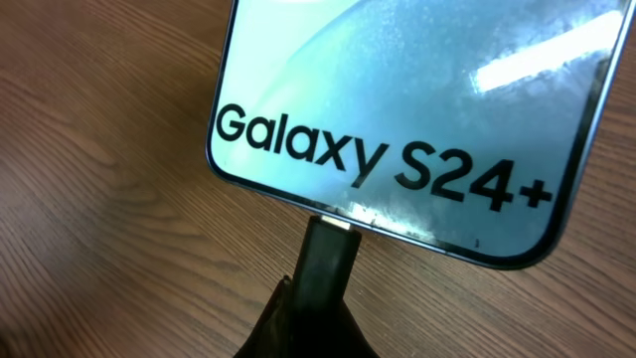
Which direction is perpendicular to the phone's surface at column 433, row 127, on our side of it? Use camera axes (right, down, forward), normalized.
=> [-0.25, 0.08, -0.97]
